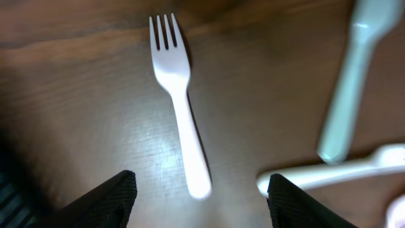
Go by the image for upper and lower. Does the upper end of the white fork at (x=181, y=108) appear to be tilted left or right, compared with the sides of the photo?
Left.

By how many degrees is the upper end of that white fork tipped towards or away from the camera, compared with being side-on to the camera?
Towards by 25°.

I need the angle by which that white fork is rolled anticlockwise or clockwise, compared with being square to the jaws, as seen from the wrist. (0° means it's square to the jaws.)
Anticlockwise by 10°.

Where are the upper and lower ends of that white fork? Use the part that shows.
(x=159, y=15) and (x=202, y=199)

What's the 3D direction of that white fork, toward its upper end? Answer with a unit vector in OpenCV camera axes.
(-0.18, -0.91, -0.39)

